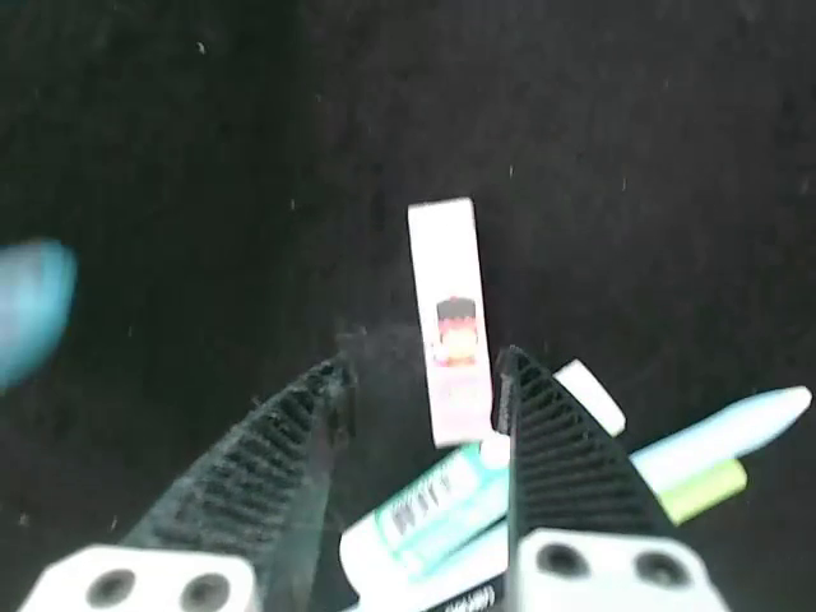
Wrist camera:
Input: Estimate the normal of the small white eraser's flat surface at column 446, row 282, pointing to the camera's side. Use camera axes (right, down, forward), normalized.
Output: x=-0.10, y=0.06, z=-0.99
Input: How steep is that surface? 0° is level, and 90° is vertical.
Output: 6°
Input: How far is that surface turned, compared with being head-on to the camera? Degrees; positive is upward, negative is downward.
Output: -1
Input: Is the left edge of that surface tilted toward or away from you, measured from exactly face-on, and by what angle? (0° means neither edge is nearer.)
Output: 2° away from me
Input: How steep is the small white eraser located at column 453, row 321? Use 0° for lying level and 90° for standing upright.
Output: 2°
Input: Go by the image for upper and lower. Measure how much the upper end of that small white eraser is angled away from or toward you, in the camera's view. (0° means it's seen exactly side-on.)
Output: 8° toward me
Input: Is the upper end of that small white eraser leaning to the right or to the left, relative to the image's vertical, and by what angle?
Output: 7° to the left
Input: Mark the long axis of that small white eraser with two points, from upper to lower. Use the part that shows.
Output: column 438, row 201 and column 468, row 444
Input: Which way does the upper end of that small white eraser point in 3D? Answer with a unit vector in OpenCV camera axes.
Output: x=-0.13, y=-0.99, z=-0.09
